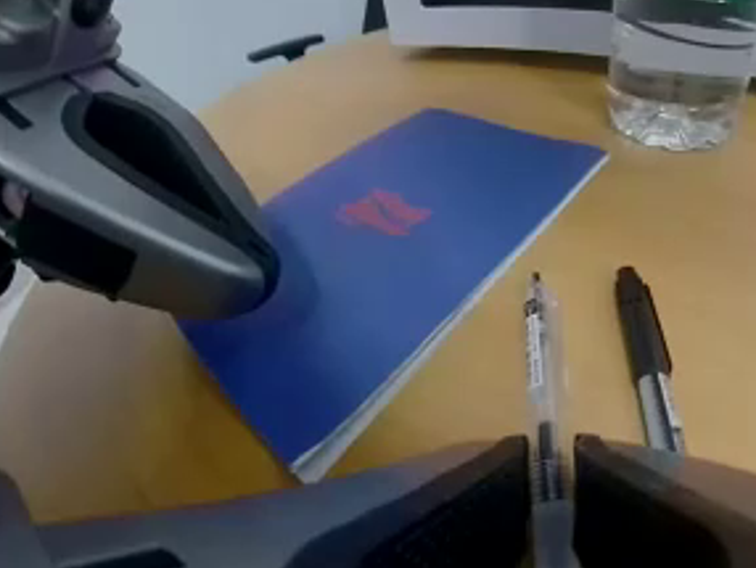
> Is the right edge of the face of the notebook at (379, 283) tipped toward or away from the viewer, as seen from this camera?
Toward.
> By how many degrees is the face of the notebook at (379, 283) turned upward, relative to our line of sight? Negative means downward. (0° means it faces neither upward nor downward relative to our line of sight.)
44
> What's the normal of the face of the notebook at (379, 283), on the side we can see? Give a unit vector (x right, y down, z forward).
x=-0.31, y=-0.67, z=-0.68
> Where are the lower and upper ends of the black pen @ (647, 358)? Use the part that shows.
(668, 455) and (625, 266)
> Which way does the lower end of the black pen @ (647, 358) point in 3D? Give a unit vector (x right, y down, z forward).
x=-0.23, y=0.78, z=-0.59
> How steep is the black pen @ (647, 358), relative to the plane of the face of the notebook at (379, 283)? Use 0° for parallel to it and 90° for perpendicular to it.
3°.
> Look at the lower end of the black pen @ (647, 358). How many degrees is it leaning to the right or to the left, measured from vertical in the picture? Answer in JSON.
{"direction": "right", "degrees": 13}
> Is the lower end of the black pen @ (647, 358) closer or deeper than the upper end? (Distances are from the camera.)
Closer.
